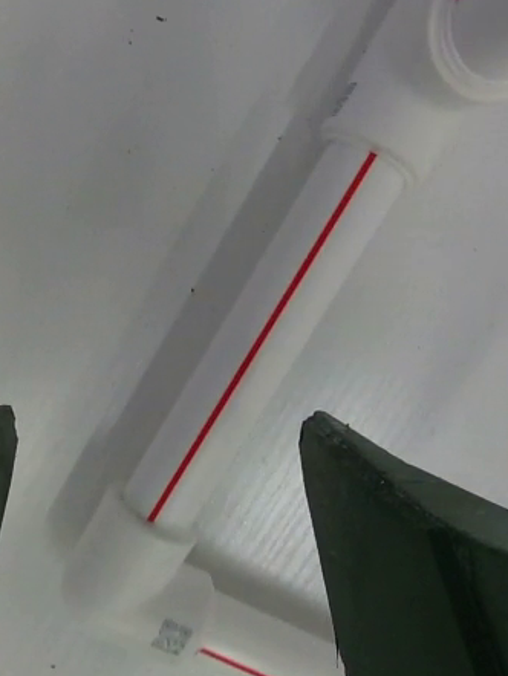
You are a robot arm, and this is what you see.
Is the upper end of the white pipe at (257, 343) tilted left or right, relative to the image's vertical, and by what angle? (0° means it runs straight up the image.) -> Right by 32 degrees
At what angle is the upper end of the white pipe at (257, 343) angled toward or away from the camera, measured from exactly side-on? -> Toward the camera by 2 degrees
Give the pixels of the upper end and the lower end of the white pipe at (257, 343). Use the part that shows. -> (373, 153) and (147, 520)
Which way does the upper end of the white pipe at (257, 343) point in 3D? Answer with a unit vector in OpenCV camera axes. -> (0.52, -0.85, -0.03)
